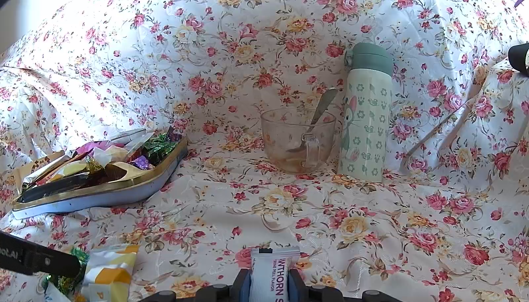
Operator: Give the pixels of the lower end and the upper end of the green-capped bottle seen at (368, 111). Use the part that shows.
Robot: (358, 179) and (372, 43)
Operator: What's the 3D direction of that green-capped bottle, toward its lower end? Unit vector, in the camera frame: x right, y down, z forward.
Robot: x=-0.09, y=0.99, z=0.07
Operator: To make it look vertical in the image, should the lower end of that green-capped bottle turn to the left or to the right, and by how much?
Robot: Turn it 6 deg right
